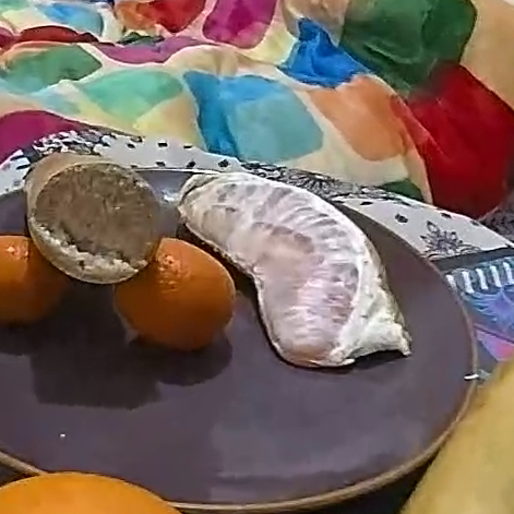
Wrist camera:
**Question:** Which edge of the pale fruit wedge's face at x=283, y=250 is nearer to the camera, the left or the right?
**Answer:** The right edge.

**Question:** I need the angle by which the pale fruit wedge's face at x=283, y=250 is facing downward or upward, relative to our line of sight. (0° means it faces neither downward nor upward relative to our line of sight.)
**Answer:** Upward by 45 deg.

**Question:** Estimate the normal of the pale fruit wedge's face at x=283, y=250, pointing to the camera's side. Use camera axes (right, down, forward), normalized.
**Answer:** (-0.20, -0.69, -0.69)

